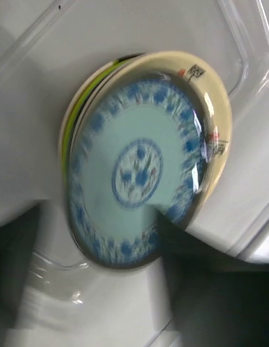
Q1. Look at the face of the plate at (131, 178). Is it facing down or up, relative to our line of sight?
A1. down

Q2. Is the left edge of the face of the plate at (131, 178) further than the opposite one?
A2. no

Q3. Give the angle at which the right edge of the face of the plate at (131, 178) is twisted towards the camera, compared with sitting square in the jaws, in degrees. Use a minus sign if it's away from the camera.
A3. -35

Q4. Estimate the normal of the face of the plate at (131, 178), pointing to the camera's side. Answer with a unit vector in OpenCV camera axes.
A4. x=0.64, y=0.25, z=-0.72

